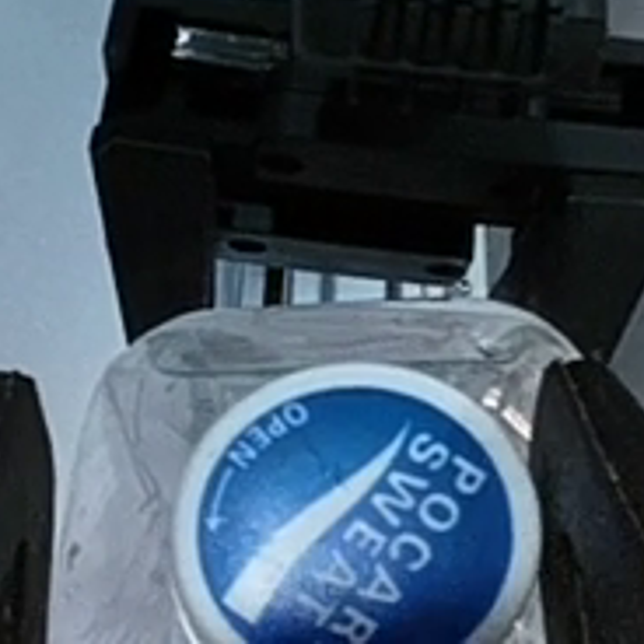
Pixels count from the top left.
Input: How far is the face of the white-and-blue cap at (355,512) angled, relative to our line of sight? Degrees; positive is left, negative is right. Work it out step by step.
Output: Normal (right, down, forward): (0.08, -0.20, -0.98)
Result: -6
